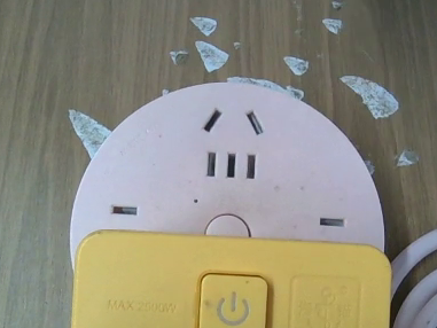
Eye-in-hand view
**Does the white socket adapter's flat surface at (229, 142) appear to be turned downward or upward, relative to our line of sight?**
upward

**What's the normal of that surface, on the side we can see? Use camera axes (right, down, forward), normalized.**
(-0.01, -0.24, -0.97)

